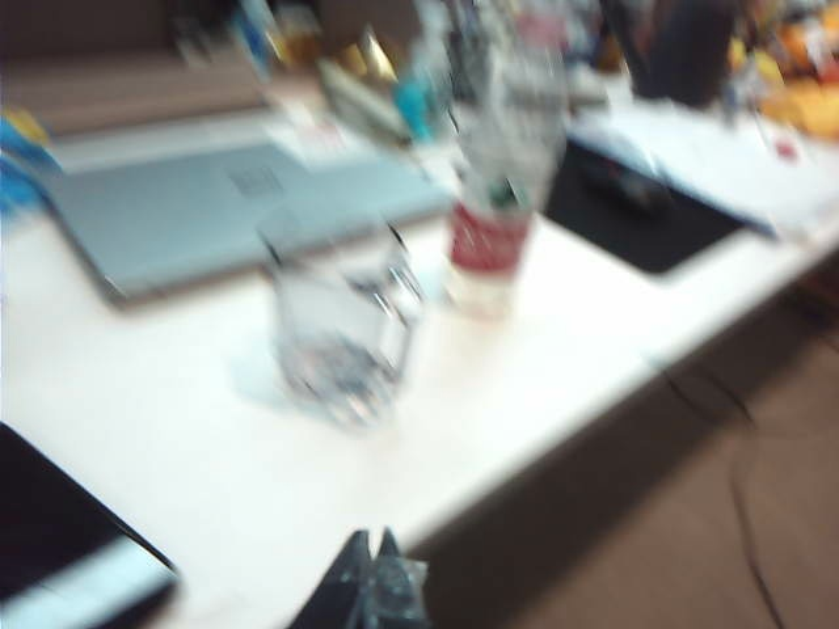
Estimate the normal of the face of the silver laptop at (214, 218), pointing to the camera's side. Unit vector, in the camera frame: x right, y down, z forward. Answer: [0.11, -0.79, -0.60]
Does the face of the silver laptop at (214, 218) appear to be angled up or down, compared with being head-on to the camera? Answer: Up.
